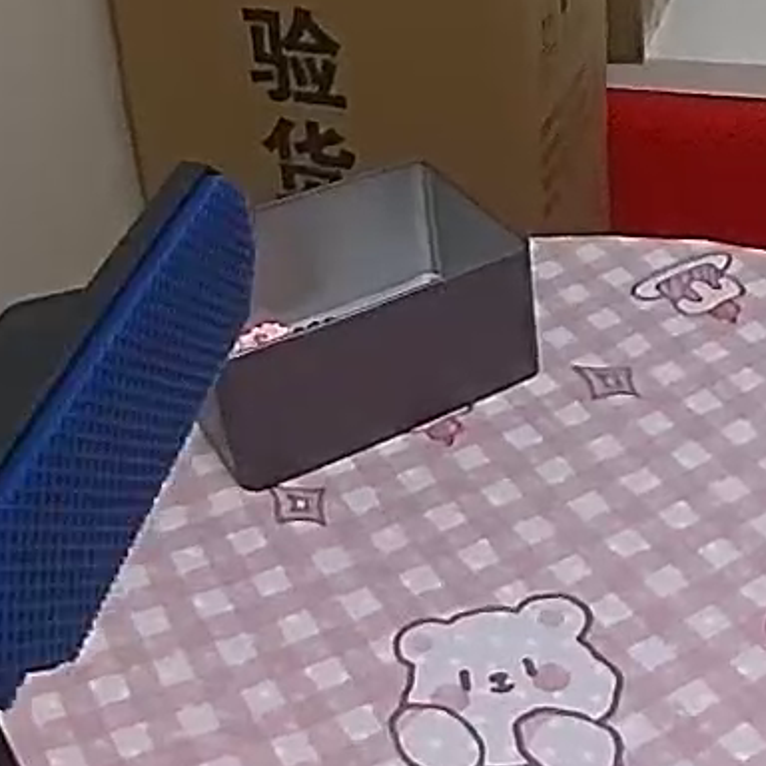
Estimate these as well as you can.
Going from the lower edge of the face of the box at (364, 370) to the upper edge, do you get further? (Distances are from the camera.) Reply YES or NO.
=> NO
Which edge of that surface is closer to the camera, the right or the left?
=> left
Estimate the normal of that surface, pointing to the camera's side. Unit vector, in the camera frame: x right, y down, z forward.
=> [0.47, 0.51, -0.72]
